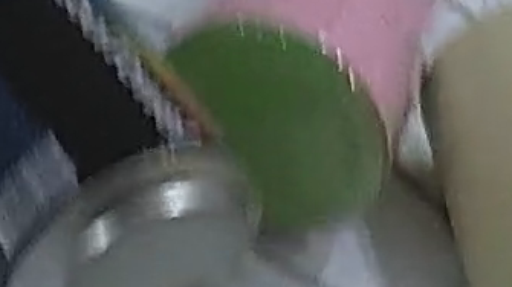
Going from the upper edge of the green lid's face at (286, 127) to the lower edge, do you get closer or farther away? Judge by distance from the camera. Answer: Farther away.
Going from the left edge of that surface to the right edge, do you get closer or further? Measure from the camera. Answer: Closer.
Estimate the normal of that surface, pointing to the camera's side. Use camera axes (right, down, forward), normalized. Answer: x=-0.25, y=0.52, z=-0.82
